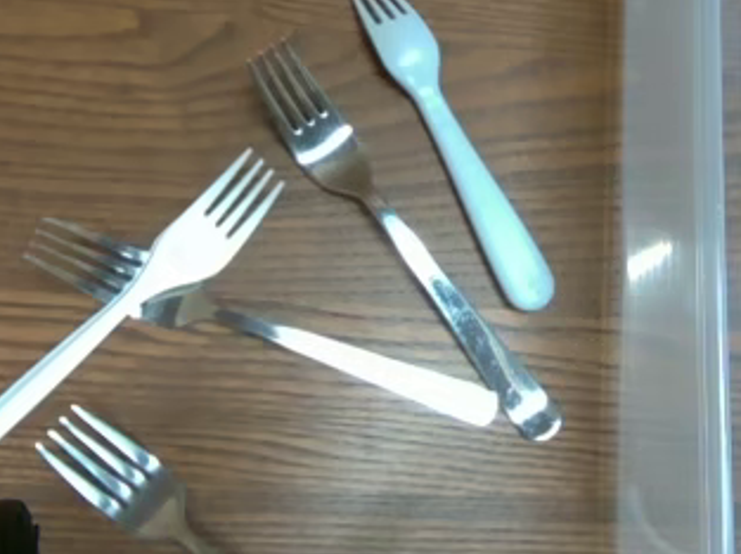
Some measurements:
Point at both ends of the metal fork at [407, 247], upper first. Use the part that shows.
[257, 56] and [555, 434]

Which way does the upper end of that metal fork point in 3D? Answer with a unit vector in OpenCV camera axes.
(-0.61, -0.78, 0.10)

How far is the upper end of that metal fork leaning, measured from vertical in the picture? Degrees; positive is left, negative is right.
38

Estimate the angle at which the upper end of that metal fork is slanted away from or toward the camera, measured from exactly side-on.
away by 6°

